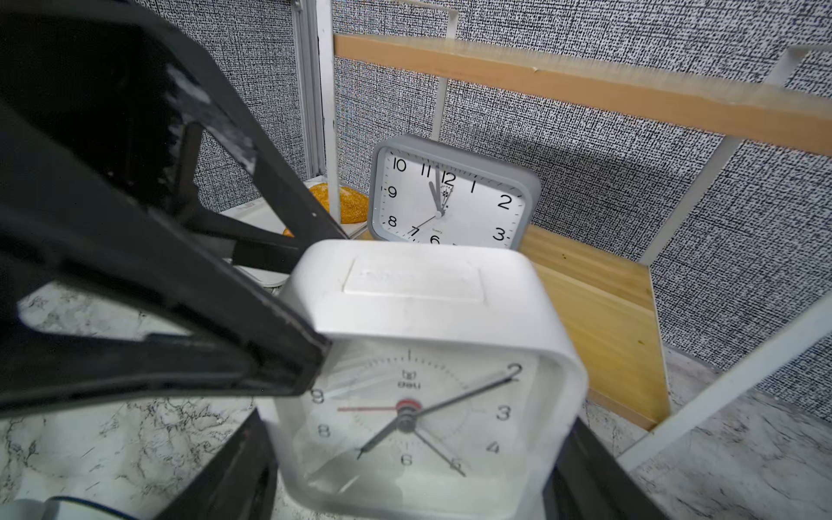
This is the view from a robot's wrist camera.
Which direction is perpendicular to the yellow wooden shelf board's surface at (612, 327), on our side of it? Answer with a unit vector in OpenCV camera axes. (0.10, -0.78, -0.62)
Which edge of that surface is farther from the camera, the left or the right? Right
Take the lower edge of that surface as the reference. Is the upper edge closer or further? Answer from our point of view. Further
